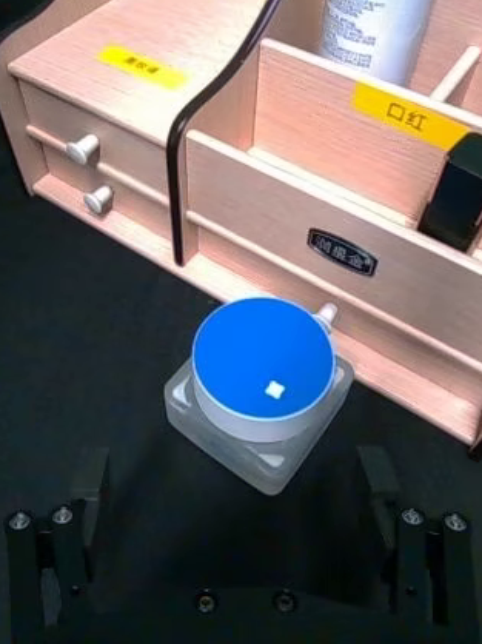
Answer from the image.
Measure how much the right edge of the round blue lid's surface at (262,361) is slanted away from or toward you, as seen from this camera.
Away by 3 degrees.
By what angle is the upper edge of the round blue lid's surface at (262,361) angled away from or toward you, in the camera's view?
Away by 31 degrees.
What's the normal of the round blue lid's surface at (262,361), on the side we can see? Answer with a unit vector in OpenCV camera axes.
(0.02, -0.56, -0.83)
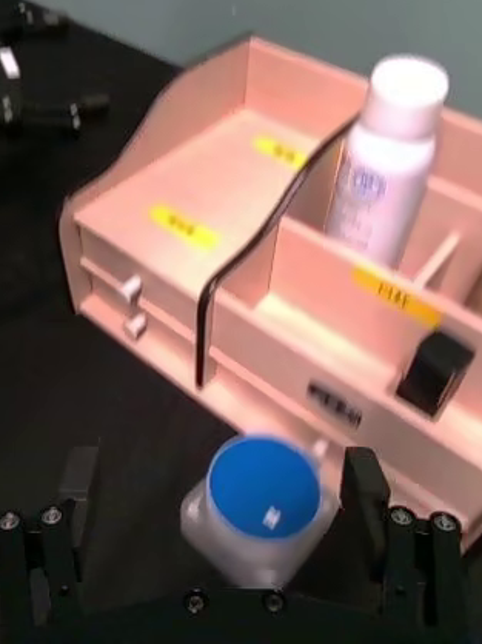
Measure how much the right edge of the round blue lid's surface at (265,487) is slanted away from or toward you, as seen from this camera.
Away by 5 degrees.
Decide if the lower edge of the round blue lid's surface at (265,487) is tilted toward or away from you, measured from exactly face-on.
Toward.
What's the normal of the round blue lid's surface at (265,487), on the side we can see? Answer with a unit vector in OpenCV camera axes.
(0.05, -0.66, -0.75)
